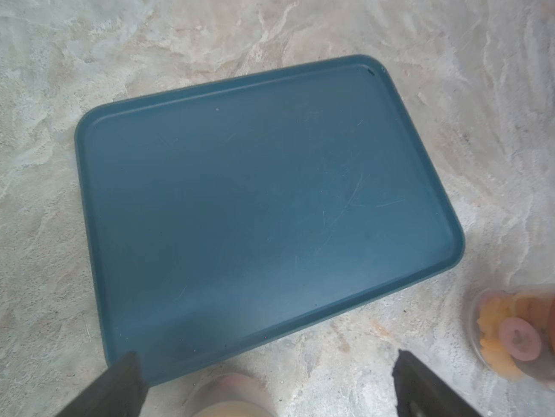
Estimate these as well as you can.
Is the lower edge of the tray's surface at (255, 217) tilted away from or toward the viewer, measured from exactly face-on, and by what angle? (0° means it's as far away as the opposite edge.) Toward by 13°
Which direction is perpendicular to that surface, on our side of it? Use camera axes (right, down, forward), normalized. (0.15, -0.26, -0.95)
